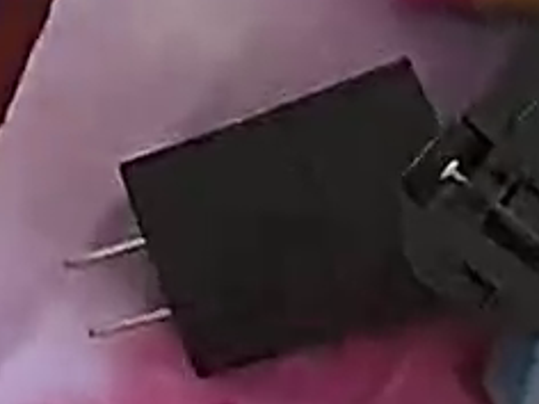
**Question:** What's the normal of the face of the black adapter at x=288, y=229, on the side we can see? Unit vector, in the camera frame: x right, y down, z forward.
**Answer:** [-0.13, -0.08, -0.99]

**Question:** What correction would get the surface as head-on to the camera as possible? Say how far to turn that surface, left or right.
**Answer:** turn it 7 degrees right

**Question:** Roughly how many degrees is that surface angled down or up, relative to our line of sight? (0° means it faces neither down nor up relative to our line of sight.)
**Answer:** 3 degrees up

